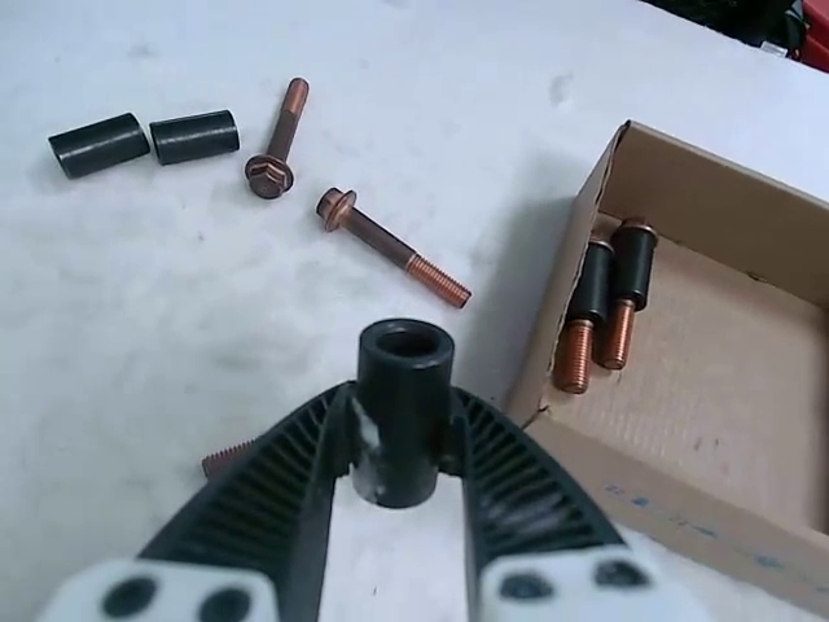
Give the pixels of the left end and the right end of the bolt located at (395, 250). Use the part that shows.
(321, 197) and (467, 302)

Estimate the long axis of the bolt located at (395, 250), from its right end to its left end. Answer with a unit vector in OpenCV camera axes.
x=-0.80, y=-0.58, z=0.11

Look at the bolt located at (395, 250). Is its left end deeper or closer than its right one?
deeper

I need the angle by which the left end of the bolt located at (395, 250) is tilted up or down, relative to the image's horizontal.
up by 36 deg

